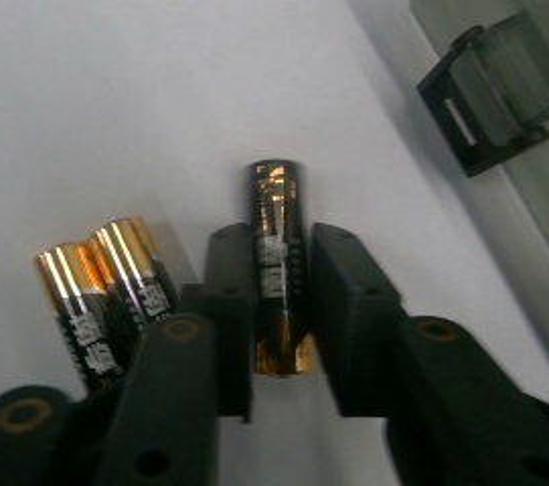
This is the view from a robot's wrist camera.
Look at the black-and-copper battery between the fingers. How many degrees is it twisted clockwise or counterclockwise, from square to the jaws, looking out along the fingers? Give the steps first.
Ends: upper <274, 160>; lower <287, 375>
Axis, lower to upper (right, down, forward): x=-0.06, y=-1.00, z=0.07
Fingers: x=-0.08, y=-0.31, z=0.95
Result: 4° counterclockwise
